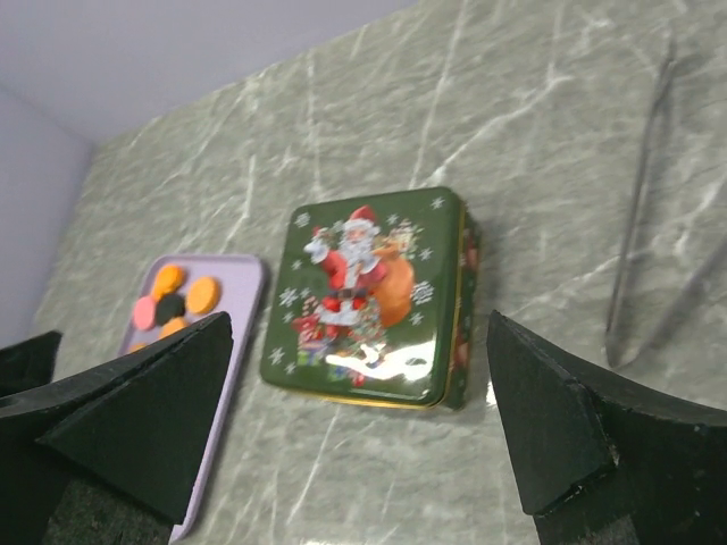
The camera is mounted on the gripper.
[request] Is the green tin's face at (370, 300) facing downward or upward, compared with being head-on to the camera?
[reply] Up
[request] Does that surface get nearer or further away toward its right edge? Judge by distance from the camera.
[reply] Nearer
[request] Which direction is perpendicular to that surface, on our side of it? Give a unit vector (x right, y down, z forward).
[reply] x=-0.51, y=-0.32, z=-0.80
